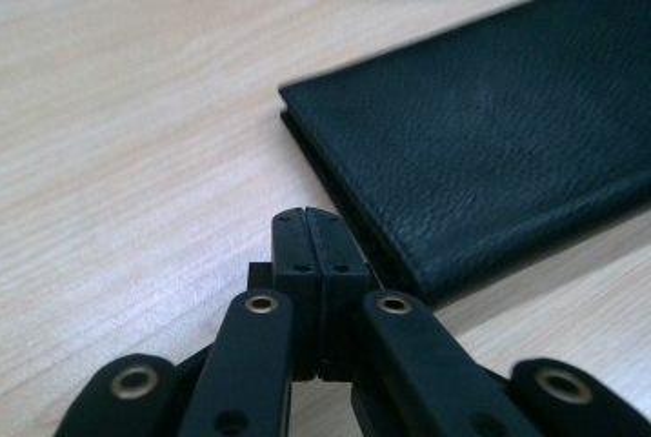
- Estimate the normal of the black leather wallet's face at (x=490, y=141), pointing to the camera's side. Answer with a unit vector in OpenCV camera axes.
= (0.04, -0.52, -0.85)
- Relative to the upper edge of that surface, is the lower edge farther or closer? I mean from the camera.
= Closer.
